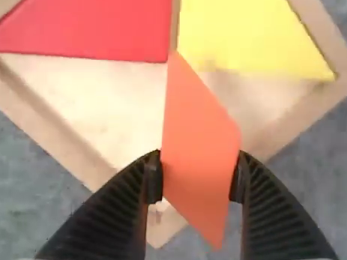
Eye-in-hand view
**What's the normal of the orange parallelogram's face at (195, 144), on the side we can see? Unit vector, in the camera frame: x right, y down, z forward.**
[-0.09, 0.37, -0.92]

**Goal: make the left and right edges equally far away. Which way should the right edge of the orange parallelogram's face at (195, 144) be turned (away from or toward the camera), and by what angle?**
Turn it 2 degrees away from the camera.

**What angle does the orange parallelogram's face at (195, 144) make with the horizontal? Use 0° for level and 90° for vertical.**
10 degrees.

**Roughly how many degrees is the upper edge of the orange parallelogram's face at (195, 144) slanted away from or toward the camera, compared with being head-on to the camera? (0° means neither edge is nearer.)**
24 degrees toward the camera.

